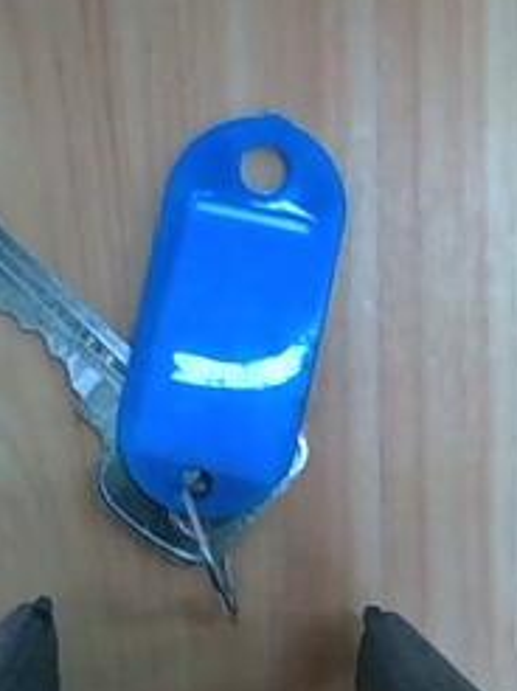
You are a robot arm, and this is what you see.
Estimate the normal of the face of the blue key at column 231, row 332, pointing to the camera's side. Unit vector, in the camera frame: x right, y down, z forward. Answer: (0.11, -0.12, -0.99)
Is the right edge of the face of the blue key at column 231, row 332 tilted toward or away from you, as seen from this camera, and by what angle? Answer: Away by 5 degrees
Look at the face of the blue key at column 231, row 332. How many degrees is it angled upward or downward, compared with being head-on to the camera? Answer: Up by 8 degrees
